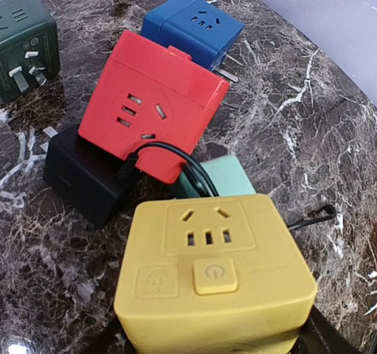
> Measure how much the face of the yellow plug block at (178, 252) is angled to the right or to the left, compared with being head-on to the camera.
Left by 7 deg
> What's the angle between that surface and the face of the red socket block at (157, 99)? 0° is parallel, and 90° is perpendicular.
78 deg
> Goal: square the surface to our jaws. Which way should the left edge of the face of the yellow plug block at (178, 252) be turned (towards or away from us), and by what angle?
Turn it away from us by 1 deg
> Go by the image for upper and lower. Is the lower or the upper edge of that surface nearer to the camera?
Lower
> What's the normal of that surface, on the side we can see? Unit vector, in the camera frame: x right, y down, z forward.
[-0.06, -0.84, -0.54]
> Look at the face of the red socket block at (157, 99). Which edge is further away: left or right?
Left
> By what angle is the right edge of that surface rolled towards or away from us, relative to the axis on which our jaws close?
0 deg
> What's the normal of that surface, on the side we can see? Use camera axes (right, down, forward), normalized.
[-0.11, 0.35, -0.93]
